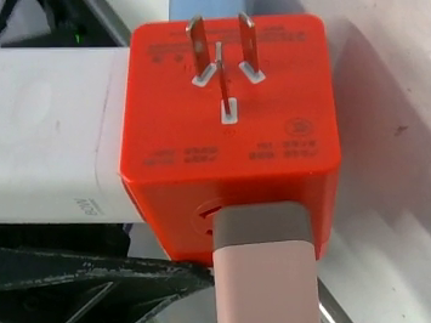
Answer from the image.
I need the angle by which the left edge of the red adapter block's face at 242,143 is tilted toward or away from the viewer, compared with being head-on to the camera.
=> 7 deg away
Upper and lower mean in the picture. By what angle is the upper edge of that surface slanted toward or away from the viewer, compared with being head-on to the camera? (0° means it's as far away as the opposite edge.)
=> 35 deg away
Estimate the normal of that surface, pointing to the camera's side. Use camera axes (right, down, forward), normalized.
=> (-0.15, -0.55, -0.82)
